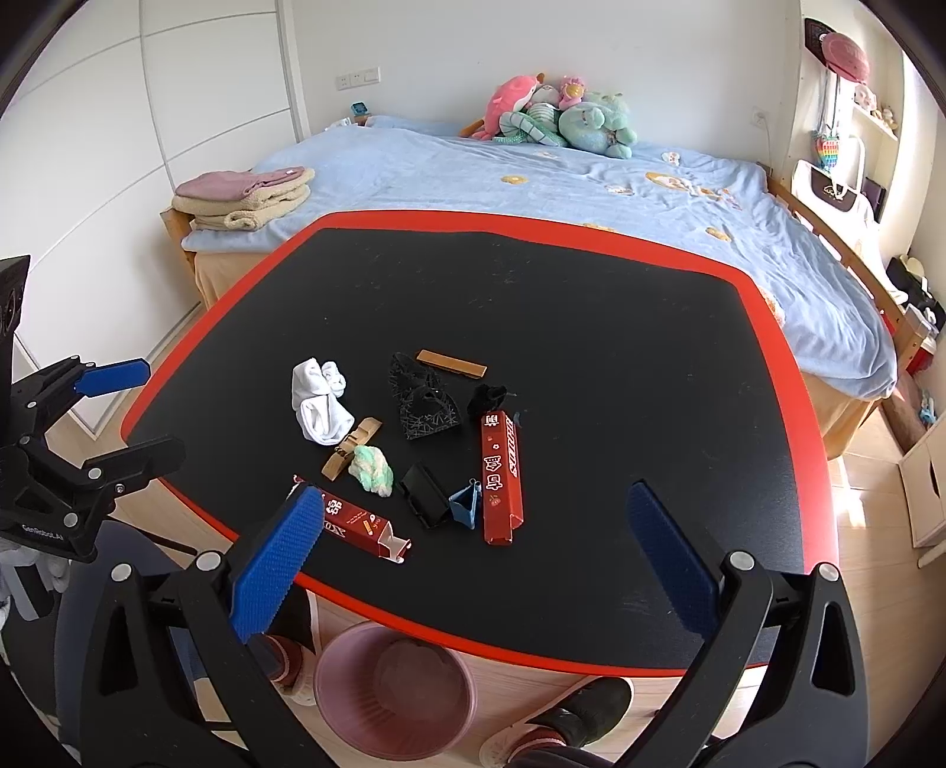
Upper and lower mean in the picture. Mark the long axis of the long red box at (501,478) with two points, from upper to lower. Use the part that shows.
(497,410) and (504,545)
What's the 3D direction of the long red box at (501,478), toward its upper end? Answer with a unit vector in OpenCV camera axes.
[-0.01, -0.75, 0.66]
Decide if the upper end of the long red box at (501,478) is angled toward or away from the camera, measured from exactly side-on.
Away from the camera
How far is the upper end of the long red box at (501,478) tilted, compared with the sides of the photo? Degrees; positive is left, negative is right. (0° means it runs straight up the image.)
3
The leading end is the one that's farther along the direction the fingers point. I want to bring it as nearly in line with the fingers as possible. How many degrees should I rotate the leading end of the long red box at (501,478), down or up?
Turn it down by 33°
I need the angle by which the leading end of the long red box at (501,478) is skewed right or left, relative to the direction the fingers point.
Left by 1°
